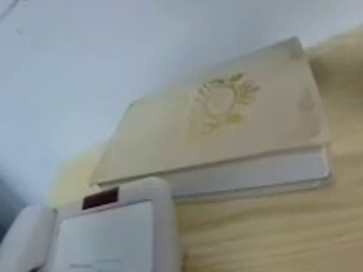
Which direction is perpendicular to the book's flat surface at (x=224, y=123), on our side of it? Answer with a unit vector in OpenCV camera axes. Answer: (-0.46, -0.69, -0.56)
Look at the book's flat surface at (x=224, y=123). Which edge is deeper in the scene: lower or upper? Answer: Upper.
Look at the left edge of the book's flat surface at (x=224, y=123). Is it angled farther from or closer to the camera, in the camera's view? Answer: Farther.
